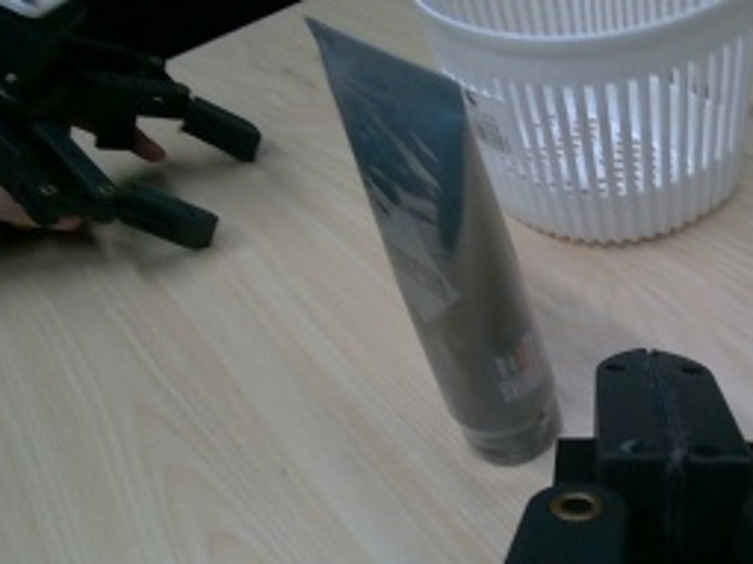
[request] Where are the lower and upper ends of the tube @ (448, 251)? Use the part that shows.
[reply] (523, 462) and (363, 7)
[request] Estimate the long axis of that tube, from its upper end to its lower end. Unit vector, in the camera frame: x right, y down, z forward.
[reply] (0.33, 0.78, 0.53)
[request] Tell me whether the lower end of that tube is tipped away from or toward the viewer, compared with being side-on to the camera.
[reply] away
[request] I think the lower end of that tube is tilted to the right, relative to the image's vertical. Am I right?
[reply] yep
